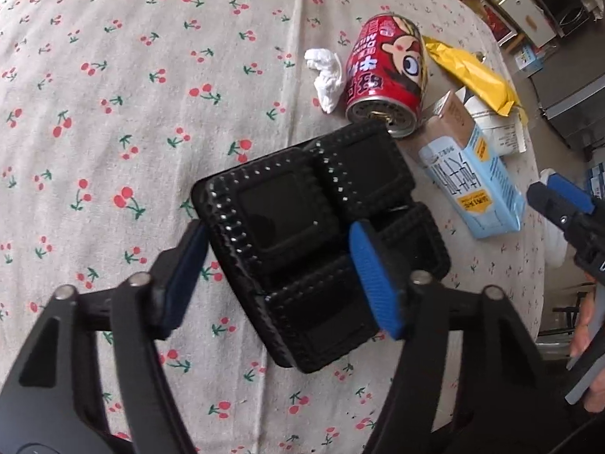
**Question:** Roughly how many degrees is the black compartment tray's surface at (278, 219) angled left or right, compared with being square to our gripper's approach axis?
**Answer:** Right by 13°

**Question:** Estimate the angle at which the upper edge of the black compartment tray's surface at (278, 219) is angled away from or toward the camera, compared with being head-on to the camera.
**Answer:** Away from the camera by 3°

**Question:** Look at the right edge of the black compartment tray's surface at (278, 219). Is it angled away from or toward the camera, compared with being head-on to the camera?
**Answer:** Away from the camera

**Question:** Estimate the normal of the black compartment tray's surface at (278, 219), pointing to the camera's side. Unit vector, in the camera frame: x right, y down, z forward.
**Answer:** [0.29, -0.02, -0.96]

